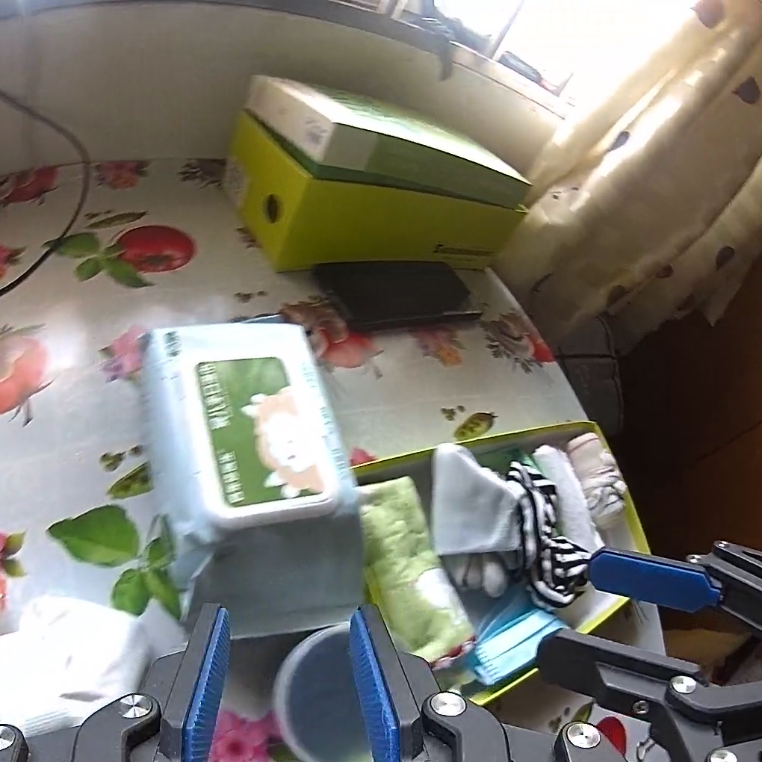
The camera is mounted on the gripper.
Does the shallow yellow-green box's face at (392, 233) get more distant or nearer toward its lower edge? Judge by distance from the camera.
more distant
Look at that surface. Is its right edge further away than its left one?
yes
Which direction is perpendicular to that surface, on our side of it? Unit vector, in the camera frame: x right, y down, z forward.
[0.45, 0.81, -0.37]
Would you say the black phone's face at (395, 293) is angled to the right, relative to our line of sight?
yes
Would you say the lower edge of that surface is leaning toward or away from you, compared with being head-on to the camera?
toward me
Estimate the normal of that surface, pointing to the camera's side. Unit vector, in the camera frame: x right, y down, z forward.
[0.42, -0.56, -0.71]
